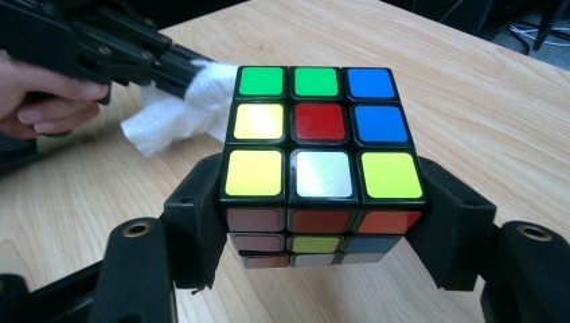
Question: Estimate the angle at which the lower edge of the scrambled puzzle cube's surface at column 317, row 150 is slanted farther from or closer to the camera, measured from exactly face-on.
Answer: 37 deg closer to the camera

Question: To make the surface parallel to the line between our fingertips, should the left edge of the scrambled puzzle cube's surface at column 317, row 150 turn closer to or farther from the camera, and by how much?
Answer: 0 deg

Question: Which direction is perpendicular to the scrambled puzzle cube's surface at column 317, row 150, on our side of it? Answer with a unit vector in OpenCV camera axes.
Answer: (0.01, -0.57, -0.82)

